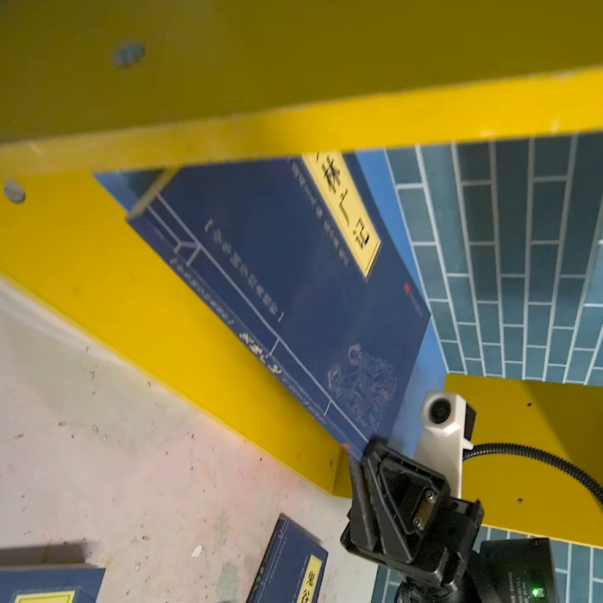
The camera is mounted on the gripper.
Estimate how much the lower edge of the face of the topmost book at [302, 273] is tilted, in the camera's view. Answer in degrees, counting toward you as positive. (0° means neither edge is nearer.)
6
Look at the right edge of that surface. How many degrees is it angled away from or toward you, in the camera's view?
Away from me by 51 degrees.
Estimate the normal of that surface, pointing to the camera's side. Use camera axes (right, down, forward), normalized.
(0.78, -0.03, -0.63)
